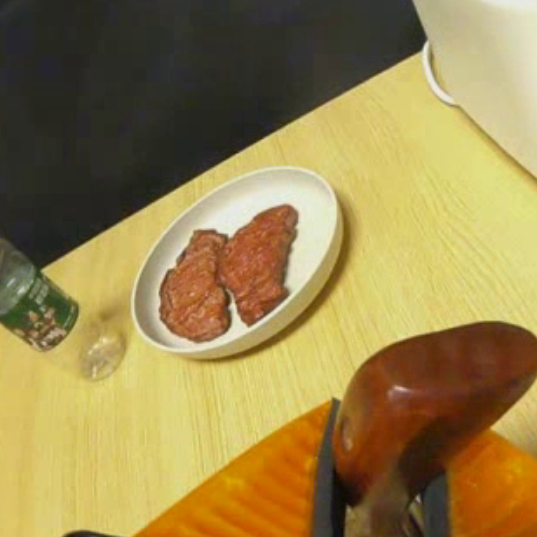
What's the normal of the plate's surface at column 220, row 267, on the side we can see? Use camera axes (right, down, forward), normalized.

[-0.52, -0.57, -0.63]

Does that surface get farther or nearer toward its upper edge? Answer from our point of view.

farther

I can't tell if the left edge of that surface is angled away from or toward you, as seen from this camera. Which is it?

away

